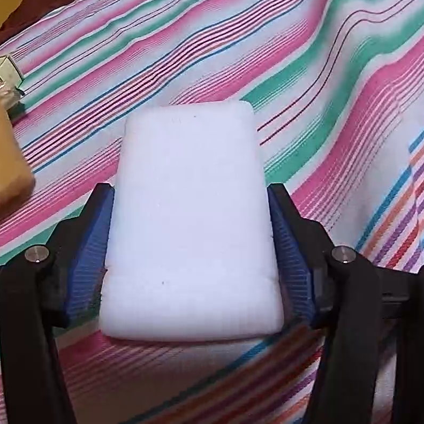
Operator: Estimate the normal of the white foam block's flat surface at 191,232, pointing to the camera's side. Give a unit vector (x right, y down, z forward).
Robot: x=-0.04, y=-0.46, z=-0.89
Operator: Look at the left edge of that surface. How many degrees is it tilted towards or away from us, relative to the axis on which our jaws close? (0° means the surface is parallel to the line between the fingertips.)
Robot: Away from us by 6°
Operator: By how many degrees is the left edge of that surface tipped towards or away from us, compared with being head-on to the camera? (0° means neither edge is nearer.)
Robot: Away from us by 6°
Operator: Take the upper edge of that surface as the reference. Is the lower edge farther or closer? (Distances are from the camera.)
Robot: Closer
